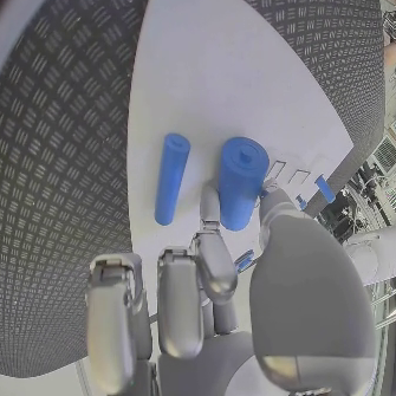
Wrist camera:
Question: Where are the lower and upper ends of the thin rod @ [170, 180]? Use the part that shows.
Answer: [163, 225] and [179, 134]

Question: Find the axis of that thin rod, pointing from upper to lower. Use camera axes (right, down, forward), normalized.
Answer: (-0.27, 0.73, 0.63)

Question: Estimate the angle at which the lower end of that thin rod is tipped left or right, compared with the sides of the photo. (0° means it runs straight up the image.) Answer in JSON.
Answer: {"direction": "left", "degrees": 10}

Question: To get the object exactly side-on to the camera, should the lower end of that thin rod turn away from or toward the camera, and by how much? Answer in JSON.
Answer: {"turn": "toward", "degrees": 39}

